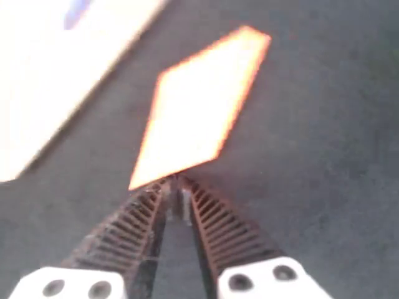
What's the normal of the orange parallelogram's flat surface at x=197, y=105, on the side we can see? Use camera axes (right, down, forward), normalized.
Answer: x=0.05, y=0.39, z=-0.92
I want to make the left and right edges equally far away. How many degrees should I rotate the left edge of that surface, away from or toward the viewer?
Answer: turn it away from the viewer by 2 degrees
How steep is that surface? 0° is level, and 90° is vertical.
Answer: 0 degrees
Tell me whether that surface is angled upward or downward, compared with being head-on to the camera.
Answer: down
